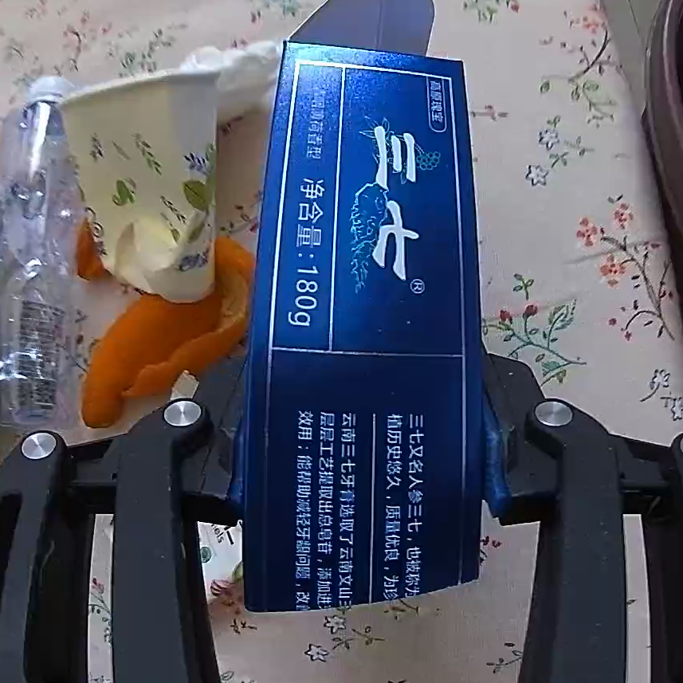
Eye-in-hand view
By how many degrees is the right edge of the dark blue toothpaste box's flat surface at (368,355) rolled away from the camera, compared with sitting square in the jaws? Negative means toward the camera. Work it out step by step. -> Normal (right, down, forward): (0.13, -0.05, -0.99)
Line between the fingertips: (1.00, 0.01, -0.06)
Result: 10
